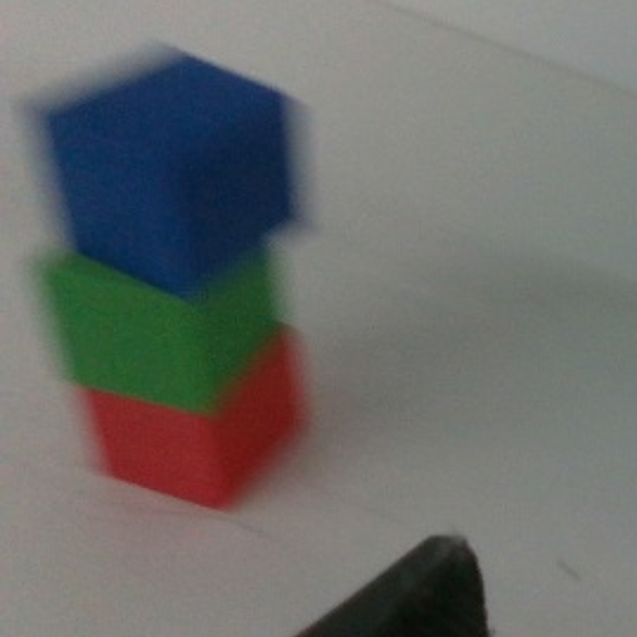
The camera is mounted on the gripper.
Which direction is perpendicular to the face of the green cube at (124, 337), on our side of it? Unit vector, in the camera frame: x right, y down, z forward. [-0.36, 0.58, -0.73]
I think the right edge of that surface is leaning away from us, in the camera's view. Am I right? no
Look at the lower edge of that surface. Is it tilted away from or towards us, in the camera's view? away from us
